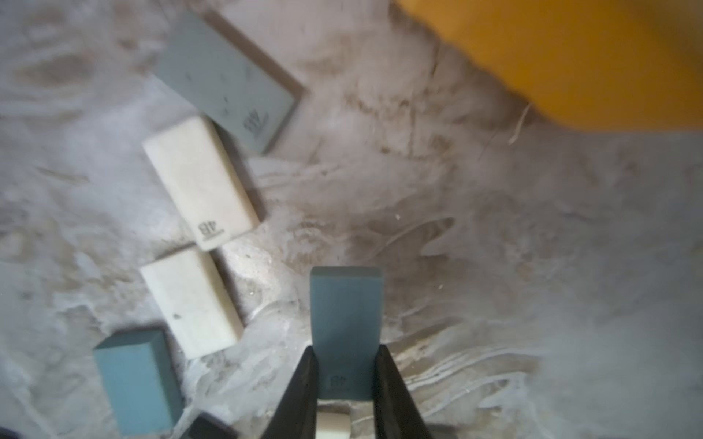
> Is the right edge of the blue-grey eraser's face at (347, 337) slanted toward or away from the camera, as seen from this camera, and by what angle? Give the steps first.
Normal (right, down, forward): [0.01, 0.20, -0.98]
Result: Toward by 1 degree
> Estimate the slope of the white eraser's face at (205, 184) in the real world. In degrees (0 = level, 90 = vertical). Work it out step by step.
Normal (right, down, forward): [0.06, 0.21, -0.98]
Up: [0.08, 0.23, -0.97]
Result: 2 degrees
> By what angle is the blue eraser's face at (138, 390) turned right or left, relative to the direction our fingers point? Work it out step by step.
Normal (right, down, forward): [0.09, 0.21, -0.97]
Fingers: [-0.01, -0.45, 0.89]
Result: Right by 4 degrees
